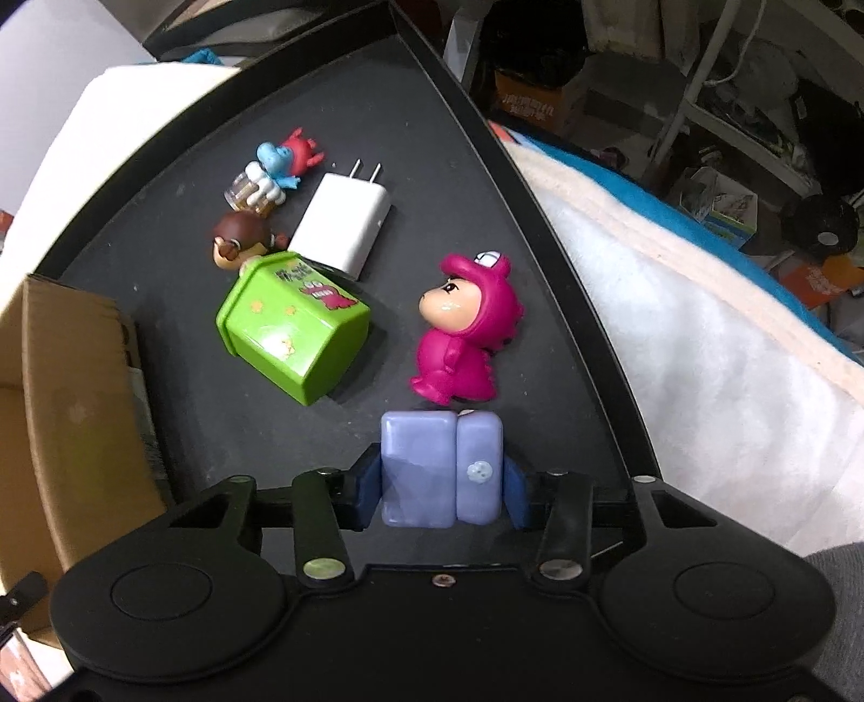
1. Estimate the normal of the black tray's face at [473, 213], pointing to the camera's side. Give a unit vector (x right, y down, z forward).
x=-0.16, y=-0.12, z=-0.98
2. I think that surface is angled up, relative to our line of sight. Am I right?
yes
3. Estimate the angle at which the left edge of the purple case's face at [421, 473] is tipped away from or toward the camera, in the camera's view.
8° away
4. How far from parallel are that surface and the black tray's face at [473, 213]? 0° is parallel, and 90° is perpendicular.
4°
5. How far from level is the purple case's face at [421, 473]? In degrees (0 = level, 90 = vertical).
4°
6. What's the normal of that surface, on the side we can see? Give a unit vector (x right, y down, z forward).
x=-0.11, y=-0.08, z=-0.99
